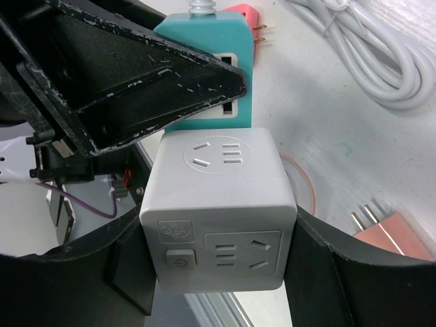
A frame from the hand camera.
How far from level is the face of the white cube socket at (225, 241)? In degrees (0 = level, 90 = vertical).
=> 50 deg.
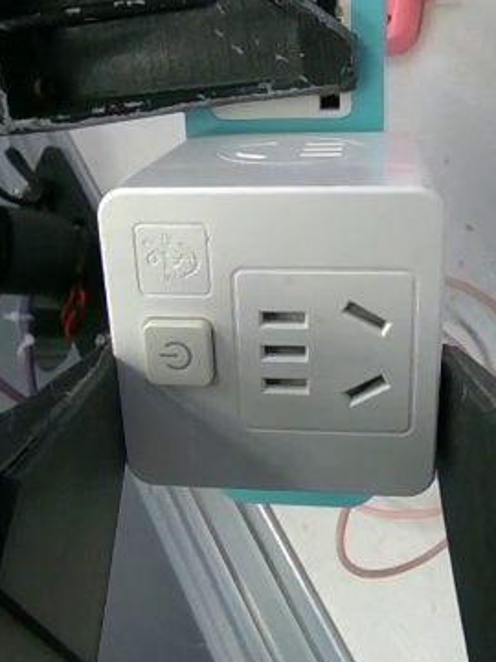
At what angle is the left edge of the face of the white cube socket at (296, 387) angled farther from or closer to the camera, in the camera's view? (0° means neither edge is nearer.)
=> 7 deg farther from the camera.
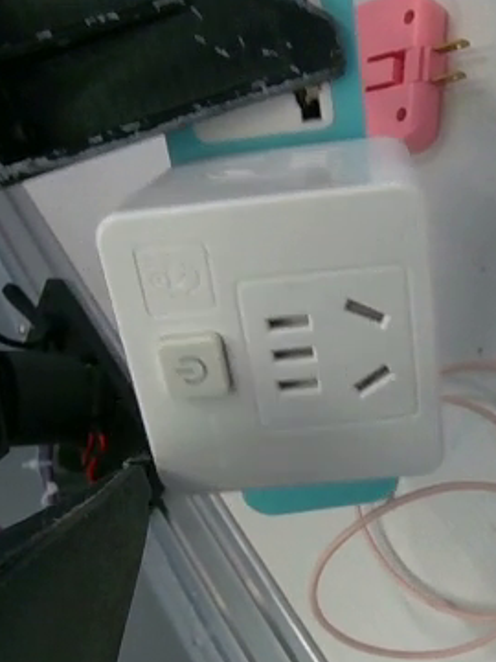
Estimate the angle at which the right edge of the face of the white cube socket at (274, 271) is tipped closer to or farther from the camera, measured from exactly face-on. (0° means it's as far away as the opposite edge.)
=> 8 deg closer to the camera.
